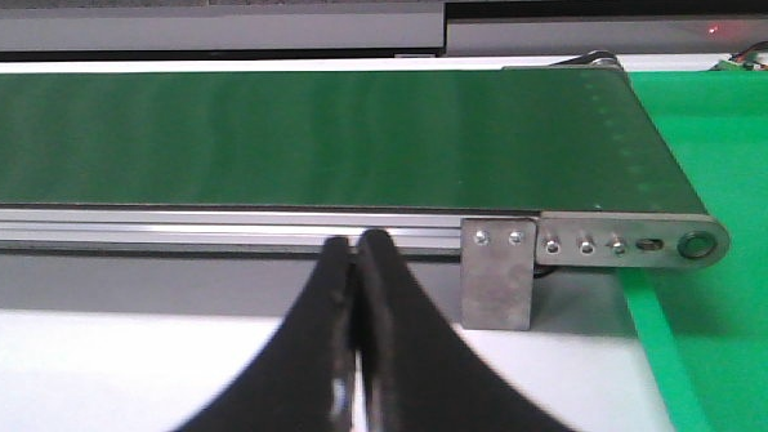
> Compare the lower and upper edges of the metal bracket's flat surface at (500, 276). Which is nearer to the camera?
upper
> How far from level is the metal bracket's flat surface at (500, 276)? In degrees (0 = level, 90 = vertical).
88°
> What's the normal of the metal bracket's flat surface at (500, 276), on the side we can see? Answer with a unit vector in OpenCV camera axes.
(-0.08, 0.62, -0.78)
